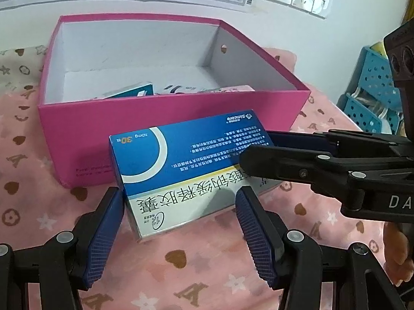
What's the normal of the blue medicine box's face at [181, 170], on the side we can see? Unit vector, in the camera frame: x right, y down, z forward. [0.32, -0.46, -0.83]
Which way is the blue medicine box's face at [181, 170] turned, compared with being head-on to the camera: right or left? right
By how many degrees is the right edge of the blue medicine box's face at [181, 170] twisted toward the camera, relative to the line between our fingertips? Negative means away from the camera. -12
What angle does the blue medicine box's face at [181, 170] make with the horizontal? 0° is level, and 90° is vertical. 15°
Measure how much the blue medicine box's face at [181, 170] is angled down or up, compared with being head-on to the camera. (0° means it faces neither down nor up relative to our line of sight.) 24° up
